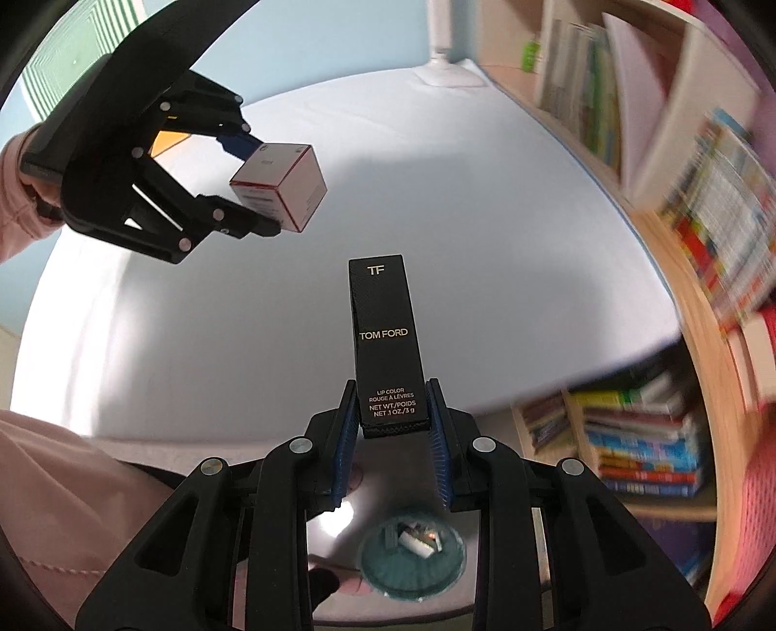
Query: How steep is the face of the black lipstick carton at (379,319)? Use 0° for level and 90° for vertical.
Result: 4°
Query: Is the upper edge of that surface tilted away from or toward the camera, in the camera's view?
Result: Away
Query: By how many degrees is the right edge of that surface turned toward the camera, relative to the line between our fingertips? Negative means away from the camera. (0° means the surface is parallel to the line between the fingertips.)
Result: 2
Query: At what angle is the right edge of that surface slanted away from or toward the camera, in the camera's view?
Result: Toward by 4°
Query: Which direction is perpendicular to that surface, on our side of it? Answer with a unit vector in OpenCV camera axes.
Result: [-0.04, -0.41, -0.91]
